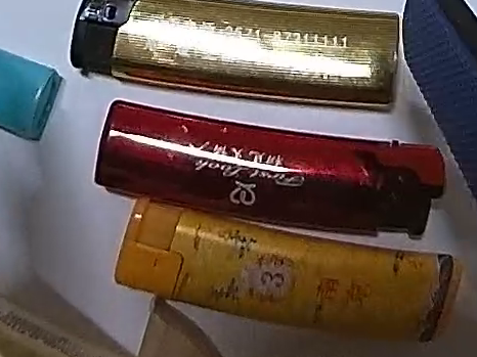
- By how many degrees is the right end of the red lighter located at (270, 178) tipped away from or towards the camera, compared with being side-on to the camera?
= 0 deg.
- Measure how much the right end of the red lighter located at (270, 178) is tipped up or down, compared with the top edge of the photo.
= 8 deg down.
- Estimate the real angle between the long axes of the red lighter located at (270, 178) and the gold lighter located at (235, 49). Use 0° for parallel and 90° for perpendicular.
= 2 deg.
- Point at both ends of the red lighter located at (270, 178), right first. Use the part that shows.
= (443, 194) and (99, 144)
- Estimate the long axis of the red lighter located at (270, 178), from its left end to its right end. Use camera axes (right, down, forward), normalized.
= [0.98, 0.19, -0.05]
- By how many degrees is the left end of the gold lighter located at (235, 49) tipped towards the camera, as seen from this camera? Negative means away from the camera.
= -5
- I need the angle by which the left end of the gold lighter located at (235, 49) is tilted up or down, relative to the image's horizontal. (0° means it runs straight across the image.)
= 7 deg up.
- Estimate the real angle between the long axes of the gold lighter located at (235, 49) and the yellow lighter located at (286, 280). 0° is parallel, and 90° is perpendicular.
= 7 deg.
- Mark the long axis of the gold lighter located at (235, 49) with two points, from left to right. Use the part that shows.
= (74, 24) and (396, 63)
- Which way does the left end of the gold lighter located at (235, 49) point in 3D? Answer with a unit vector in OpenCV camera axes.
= [-0.99, -0.15, 0.05]
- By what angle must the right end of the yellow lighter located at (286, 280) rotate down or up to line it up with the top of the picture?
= Turn it 12 deg up.
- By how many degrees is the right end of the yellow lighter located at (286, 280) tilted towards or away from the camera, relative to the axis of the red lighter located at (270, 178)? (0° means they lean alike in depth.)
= 1 deg away from the camera.
